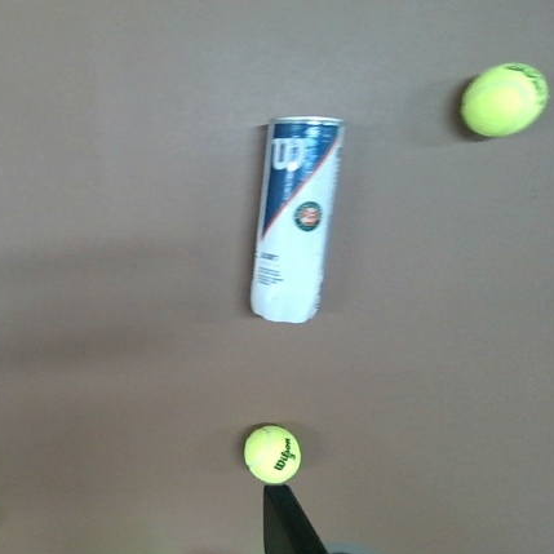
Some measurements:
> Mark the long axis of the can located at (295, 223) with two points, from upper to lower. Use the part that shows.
(306, 116) and (284, 322)
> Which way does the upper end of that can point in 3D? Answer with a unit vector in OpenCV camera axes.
(0.09, -0.97, -0.22)
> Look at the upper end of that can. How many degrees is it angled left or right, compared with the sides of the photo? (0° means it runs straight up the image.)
Right by 6°
